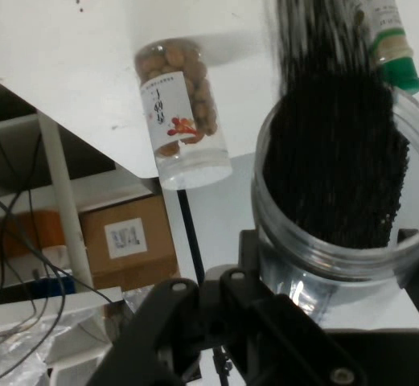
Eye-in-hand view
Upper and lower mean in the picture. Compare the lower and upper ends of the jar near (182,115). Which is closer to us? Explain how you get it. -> Ends: upper (166,39); lower (197,186)
Axis, lower to upper (right, down, forward): (-0.20, -0.96, 0.18)
Result: the lower end
